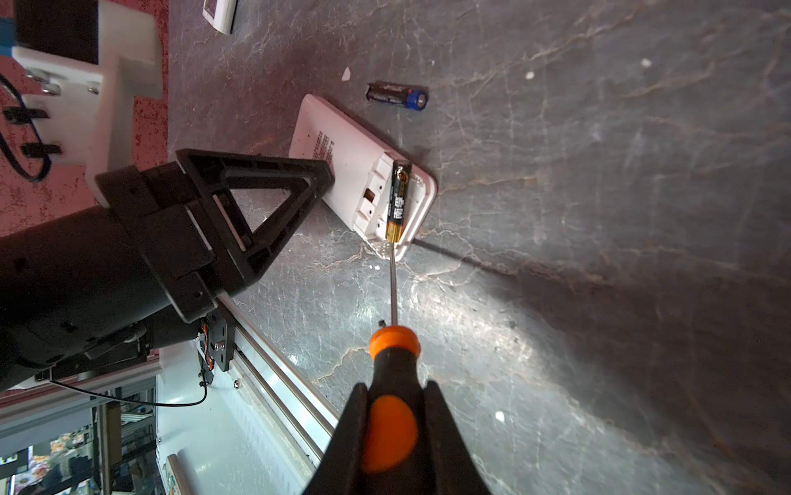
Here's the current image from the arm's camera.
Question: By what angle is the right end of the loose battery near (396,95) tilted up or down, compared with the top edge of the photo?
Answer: down by 12°

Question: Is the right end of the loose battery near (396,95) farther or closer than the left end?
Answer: closer

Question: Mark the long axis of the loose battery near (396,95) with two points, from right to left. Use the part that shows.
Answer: (427,102) and (366,88)

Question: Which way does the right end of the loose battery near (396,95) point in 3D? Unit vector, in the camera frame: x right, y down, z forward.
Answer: [0.74, 0.43, -0.52]

